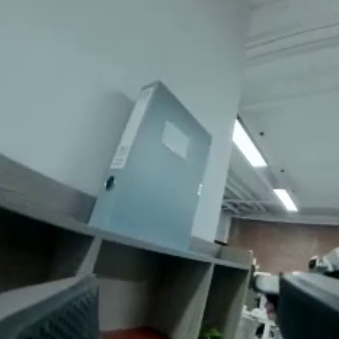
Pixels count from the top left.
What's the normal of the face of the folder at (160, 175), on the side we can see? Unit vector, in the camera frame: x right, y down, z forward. [0.74, -0.03, -0.67]
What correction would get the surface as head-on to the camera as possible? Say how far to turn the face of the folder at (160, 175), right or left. turn it left by 46 degrees
